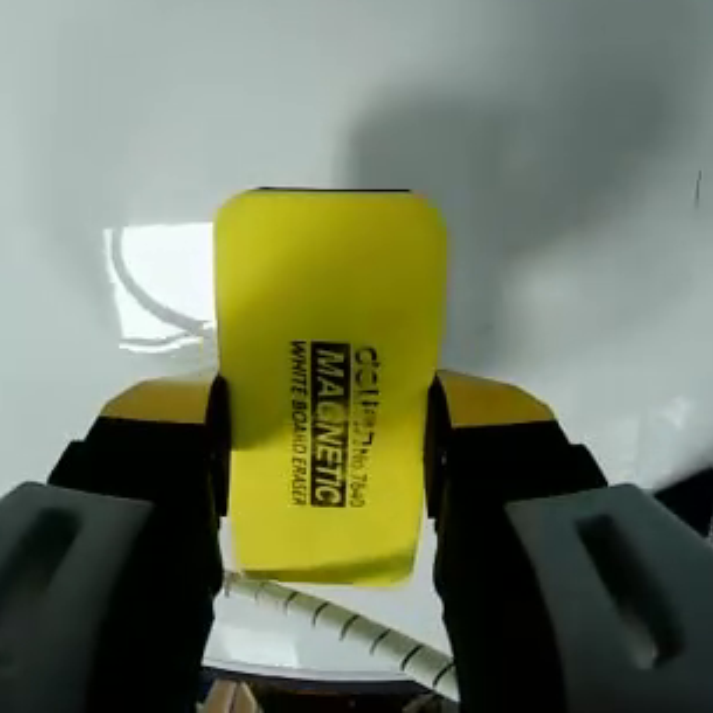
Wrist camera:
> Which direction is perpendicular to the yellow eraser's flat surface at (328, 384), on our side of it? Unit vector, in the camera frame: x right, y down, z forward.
(0.02, 0.32, -0.95)
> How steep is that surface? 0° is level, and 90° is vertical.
8°
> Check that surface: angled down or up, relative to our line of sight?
Down
